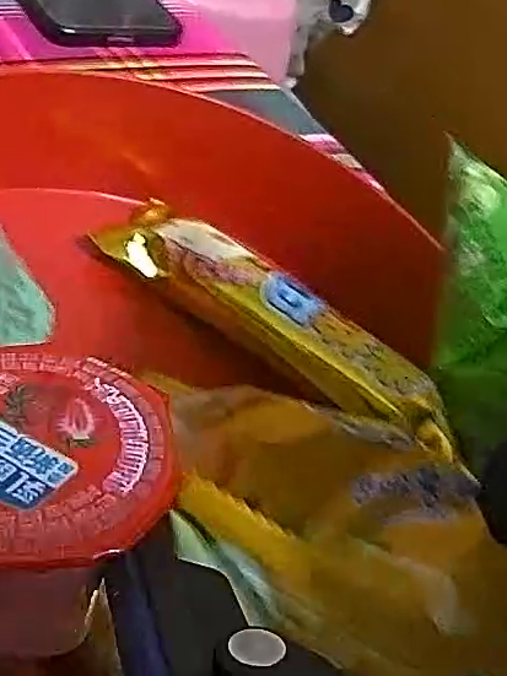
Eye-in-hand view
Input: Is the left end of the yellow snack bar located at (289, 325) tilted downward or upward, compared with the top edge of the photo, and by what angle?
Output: Upward by 33 deg.
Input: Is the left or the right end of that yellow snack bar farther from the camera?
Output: The left end.
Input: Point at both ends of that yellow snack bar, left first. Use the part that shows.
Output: (108, 213) and (463, 442)
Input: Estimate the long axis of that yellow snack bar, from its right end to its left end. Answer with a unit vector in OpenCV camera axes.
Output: (-0.82, -0.53, 0.21)
